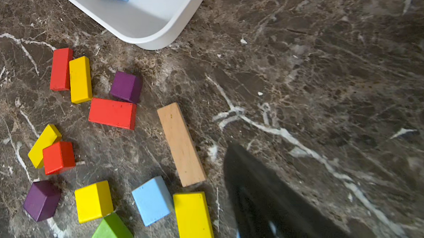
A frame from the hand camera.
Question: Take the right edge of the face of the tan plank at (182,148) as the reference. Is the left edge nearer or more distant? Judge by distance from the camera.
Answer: More distant

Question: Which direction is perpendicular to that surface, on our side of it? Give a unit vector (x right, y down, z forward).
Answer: x=-0.09, y=-0.09, z=-0.99

